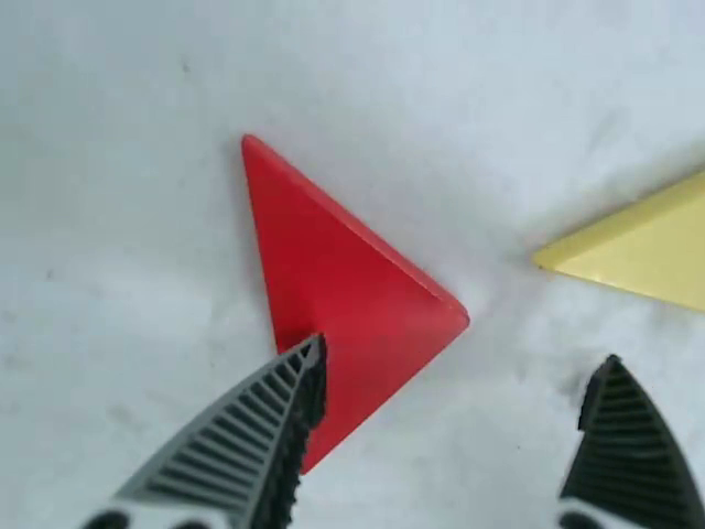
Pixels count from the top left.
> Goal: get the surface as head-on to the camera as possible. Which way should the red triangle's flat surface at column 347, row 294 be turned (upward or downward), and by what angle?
Turn it 29° up
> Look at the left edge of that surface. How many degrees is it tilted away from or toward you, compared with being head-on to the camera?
6° away
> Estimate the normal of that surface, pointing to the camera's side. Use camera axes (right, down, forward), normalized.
x=-0.09, y=0.42, z=-0.90
